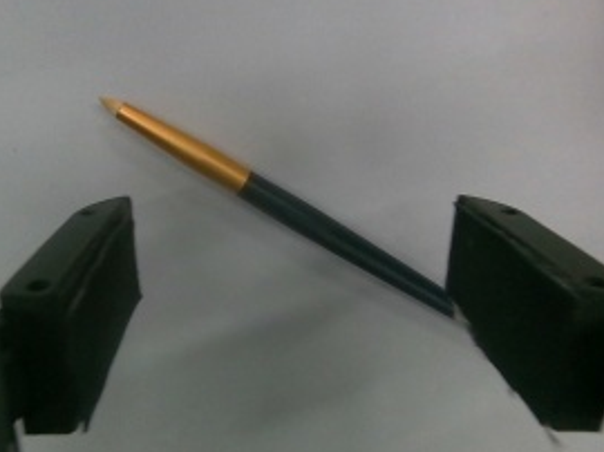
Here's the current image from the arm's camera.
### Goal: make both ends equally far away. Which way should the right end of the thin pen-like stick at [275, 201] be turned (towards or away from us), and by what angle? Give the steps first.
Ends: right [456, 310]; left [101, 97]
Axis, left to right (right, down, forward): [0.80, 0.48, 0.36]
Result: Turn it towards us by 20°.

